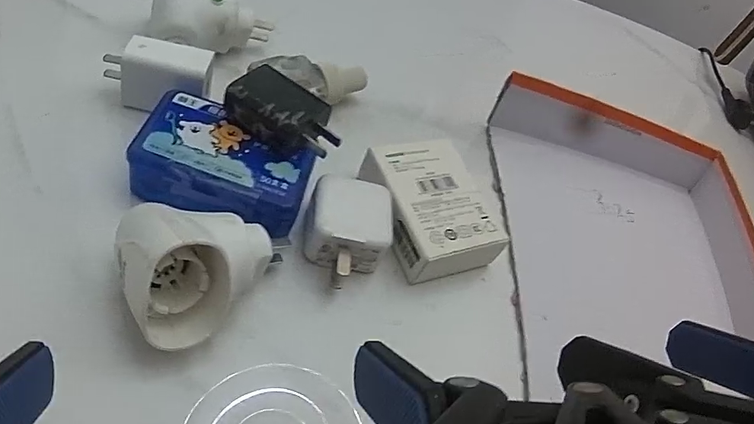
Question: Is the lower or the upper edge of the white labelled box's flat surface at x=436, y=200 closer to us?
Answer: the lower edge

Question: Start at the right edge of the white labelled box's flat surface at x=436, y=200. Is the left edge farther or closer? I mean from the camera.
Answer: closer

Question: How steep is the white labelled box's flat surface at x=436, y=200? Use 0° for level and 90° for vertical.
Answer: 1 degree

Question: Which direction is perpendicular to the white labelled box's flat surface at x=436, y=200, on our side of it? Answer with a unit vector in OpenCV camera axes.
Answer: x=0.30, y=-0.59, z=-0.75

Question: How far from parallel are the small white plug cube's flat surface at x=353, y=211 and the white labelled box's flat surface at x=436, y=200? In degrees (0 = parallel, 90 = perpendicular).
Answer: 3 degrees

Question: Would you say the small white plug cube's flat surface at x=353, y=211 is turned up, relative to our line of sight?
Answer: yep

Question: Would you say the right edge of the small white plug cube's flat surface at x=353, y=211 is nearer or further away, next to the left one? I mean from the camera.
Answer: further away

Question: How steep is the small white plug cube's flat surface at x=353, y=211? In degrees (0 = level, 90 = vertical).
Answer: 2 degrees

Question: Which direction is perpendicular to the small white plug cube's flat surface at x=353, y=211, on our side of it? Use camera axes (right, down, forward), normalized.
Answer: x=0.36, y=-0.59, z=-0.72

